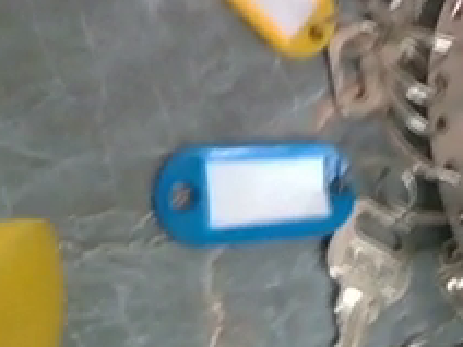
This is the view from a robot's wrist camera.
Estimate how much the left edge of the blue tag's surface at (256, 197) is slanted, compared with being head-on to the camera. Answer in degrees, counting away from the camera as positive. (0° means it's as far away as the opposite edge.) -25
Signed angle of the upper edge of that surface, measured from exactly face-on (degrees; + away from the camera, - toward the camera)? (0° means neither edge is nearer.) 6
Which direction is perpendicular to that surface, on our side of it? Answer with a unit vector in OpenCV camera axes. [0.40, -0.11, -0.91]
